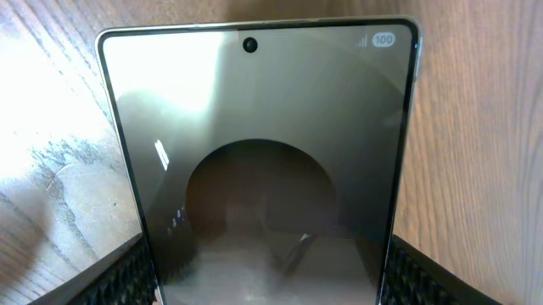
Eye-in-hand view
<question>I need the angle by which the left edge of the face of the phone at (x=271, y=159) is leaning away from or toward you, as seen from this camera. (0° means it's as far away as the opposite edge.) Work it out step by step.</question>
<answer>Normal (right, down, forward): [-0.02, 0.38, -0.93]
Result: Away by 1 deg.</answer>
